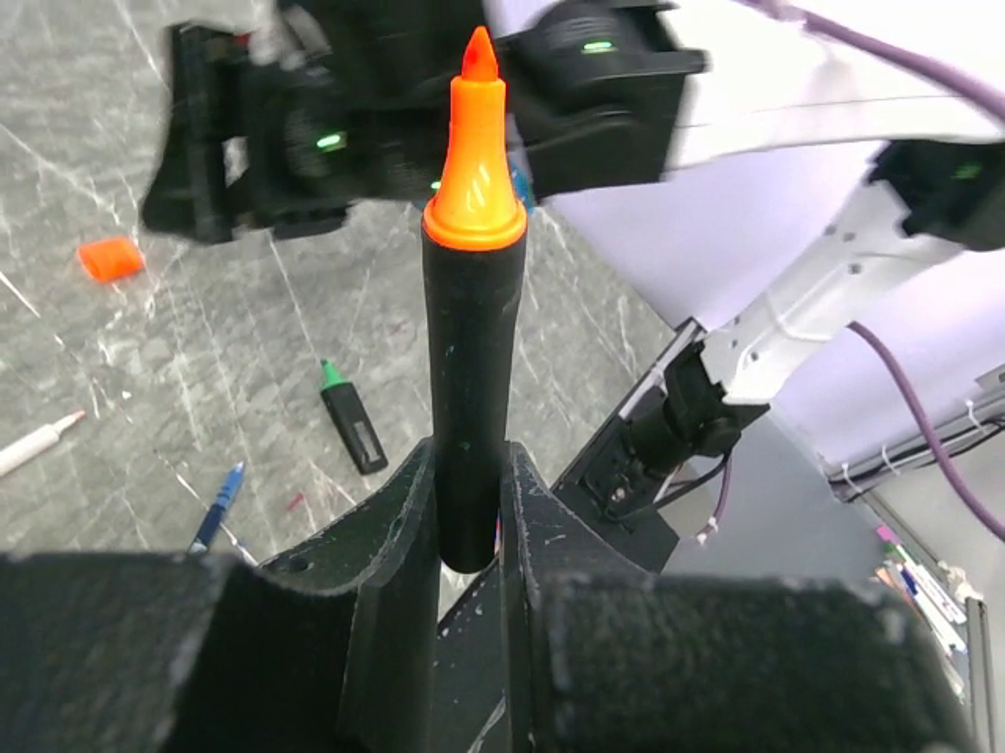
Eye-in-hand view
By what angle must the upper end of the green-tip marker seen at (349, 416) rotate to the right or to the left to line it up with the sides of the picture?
Turn it to the right by 25 deg
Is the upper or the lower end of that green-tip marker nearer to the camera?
The lower end
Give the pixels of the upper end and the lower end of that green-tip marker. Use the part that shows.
(322, 359) and (376, 472)
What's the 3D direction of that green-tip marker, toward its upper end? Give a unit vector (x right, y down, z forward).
(-0.47, -0.84, 0.27)
